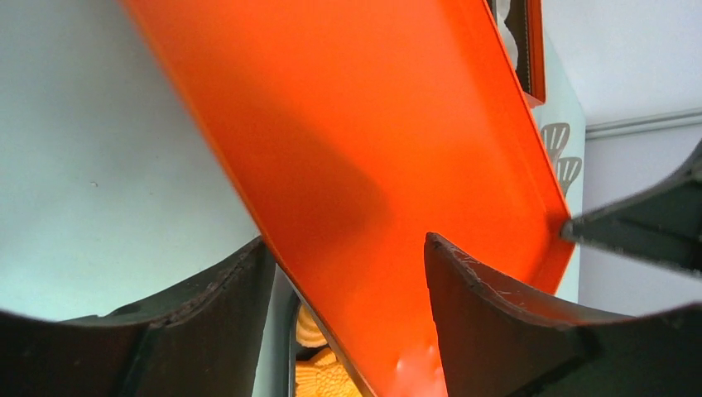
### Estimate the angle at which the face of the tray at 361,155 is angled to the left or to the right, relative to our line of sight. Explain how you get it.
Normal (right, down, forward): (0.54, -0.15, -0.83)
Result: To the right by 35°.

